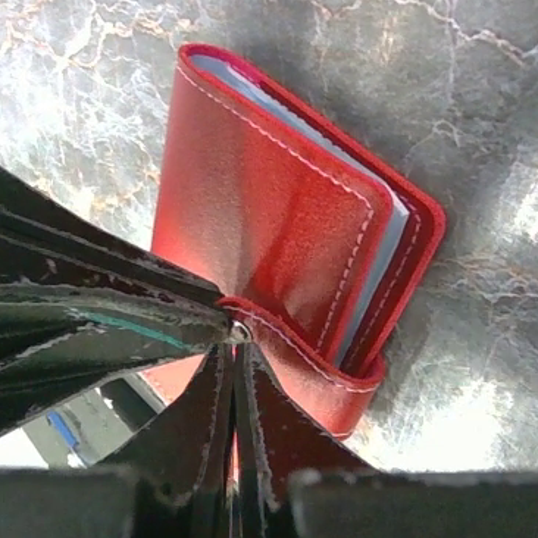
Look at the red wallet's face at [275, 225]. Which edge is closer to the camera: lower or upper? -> upper
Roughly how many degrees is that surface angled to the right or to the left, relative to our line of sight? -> 45 degrees left
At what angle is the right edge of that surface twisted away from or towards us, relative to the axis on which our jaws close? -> 47 degrees towards
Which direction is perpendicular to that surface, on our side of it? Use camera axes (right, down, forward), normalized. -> (-0.70, 0.24, -0.67)
